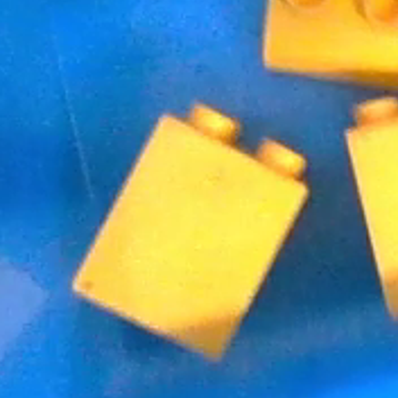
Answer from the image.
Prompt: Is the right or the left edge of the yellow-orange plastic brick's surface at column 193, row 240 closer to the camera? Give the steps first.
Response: Normal (right, down, forward): [-0.15, 0.05, -0.99]
Result: right

